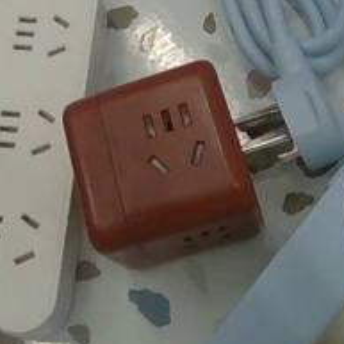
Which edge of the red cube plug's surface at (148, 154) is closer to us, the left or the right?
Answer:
Right.
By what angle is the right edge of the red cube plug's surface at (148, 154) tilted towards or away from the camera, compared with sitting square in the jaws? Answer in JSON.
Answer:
{"direction": "towards", "degrees": 12}
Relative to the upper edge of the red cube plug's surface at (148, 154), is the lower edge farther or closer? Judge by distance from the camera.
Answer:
Closer.
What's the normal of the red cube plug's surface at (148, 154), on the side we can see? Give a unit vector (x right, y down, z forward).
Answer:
[-0.18, -0.27, -0.95]
